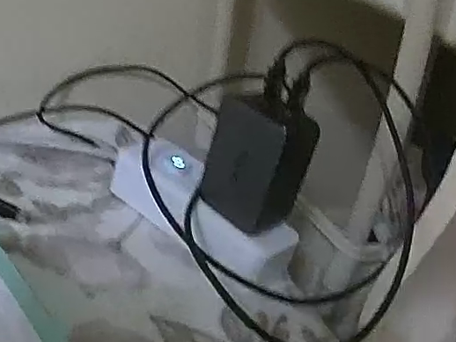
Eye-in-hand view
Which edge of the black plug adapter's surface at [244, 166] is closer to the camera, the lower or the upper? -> Upper
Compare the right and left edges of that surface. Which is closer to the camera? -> Right
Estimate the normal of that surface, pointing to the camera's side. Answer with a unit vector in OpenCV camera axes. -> (-0.56, 0.21, -0.80)
